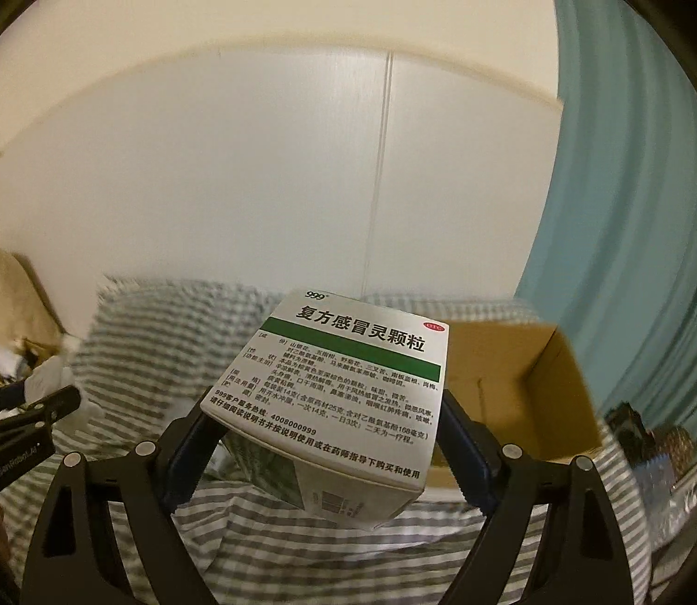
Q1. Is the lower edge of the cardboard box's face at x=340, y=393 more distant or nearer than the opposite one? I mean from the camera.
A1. nearer

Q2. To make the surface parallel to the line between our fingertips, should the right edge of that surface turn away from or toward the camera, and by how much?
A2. turn it toward the camera by 2°

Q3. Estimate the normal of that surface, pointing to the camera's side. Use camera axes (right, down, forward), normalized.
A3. x=0.07, y=-0.79, z=-0.61

